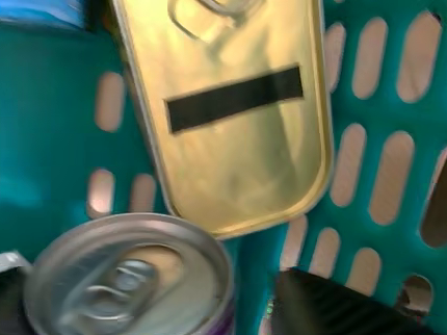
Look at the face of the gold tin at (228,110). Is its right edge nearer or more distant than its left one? more distant
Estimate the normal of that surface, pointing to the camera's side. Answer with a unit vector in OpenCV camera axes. x=0.29, y=0.16, z=-0.94
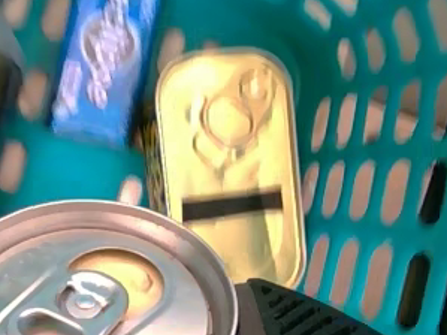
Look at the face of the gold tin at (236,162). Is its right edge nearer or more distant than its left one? more distant
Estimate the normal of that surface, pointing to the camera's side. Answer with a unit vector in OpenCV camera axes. x=0.29, y=-0.06, z=-0.96
